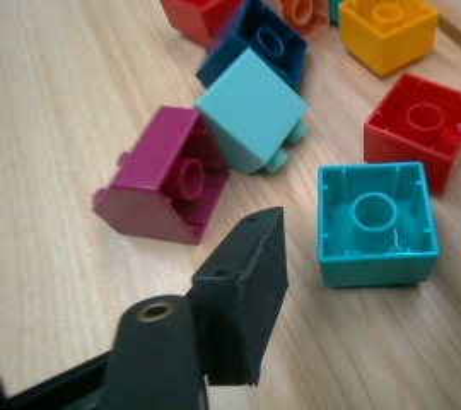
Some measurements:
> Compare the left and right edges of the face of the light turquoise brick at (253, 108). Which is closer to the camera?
left
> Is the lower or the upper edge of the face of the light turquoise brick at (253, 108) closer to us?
lower
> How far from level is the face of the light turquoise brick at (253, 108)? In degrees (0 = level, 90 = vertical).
43 deg
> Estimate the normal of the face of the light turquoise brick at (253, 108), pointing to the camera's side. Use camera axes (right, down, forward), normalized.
(0.34, -0.15, -0.93)
